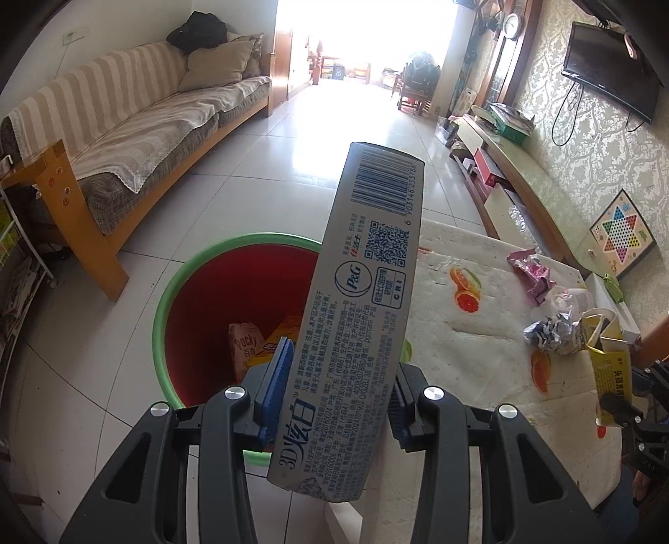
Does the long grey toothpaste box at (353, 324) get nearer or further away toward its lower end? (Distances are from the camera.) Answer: Nearer.
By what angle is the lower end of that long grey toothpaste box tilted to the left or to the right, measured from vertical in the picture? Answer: To the left by 13 degrees.
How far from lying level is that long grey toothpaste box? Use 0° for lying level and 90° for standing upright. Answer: 22 degrees.
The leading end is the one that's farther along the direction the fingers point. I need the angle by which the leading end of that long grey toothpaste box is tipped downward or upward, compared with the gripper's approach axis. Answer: Upward by 60 degrees.
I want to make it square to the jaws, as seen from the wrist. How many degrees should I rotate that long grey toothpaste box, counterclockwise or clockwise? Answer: Turn it counterclockwise by 15 degrees.
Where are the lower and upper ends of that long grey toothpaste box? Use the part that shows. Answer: (309, 497) and (388, 147)
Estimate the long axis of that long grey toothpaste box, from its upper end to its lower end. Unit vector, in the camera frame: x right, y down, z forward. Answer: x=-0.23, y=0.93, z=-0.29
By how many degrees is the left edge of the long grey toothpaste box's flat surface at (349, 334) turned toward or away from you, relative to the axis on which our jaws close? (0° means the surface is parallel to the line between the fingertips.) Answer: Toward me by 2 degrees.
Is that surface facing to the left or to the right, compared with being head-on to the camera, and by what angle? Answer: To the right by 6 degrees.
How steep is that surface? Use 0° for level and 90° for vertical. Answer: 22 degrees.
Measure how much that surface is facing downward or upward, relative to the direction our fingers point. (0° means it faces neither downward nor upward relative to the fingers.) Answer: Upward by 30 degrees.
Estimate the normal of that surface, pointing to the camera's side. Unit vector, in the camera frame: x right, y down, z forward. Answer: x=0.05, y=-0.29, z=-0.96
